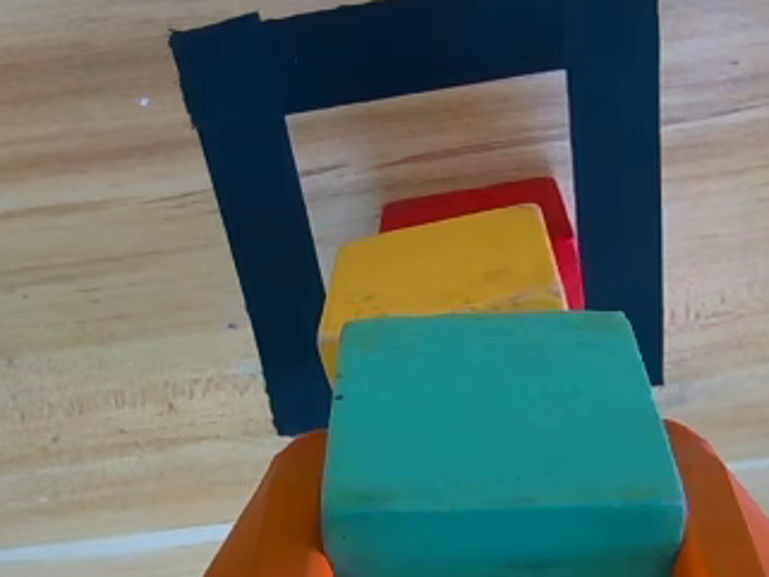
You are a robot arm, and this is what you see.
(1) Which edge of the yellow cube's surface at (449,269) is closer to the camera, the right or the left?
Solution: The right edge
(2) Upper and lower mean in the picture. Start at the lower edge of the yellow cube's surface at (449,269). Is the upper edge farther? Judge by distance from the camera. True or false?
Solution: True
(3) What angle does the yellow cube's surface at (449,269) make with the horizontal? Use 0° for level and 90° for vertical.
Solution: 87°
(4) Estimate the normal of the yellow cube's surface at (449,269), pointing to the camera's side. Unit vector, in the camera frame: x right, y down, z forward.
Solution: [-0.28, -0.86, -0.43]
